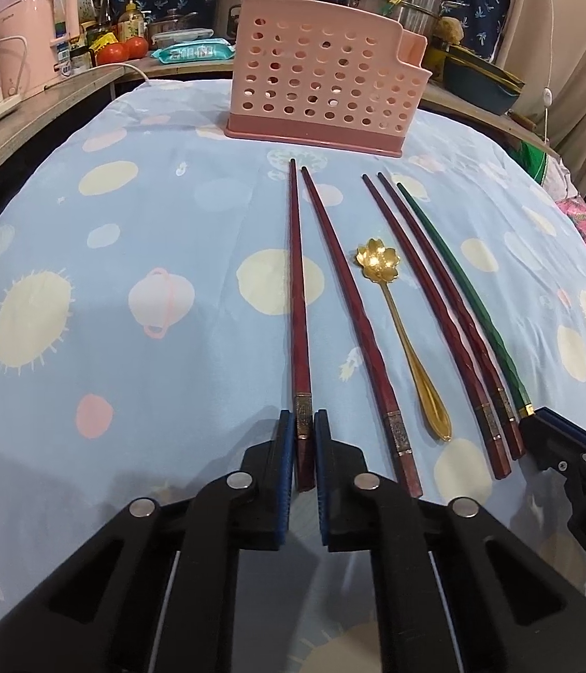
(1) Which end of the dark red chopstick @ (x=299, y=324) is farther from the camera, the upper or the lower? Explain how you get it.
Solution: Ends: upper (x=291, y=158); lower (x=306, y=490)
Axis, lower to upper (right, down, forward): x=-0.03, y=-0.85, z=0.52
Result: upper
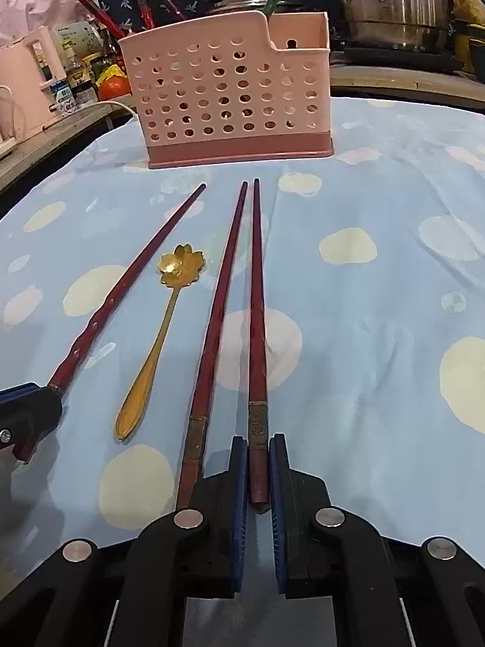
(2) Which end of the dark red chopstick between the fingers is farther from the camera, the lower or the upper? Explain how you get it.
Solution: Ends: upper (x=256, y=178); lower (x=258, y=511)
Axis, lower to upper (right, down, forward): x=0.02, y=-0.71, z=0.70
Result: upper
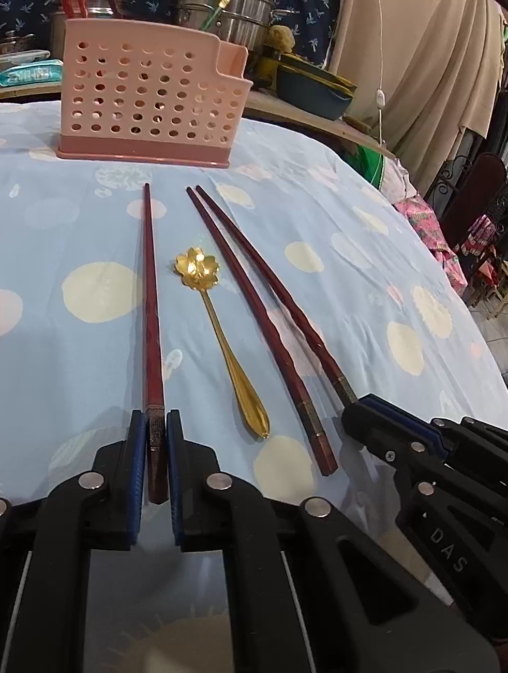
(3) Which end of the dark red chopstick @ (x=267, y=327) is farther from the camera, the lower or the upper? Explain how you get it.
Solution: Ends: upper (x=186, y=187); lower (x=331, y=474)
Axis, lower to upper (right, down, forward): x=-0.39, y=-0.82, z=0.43
Result: upper
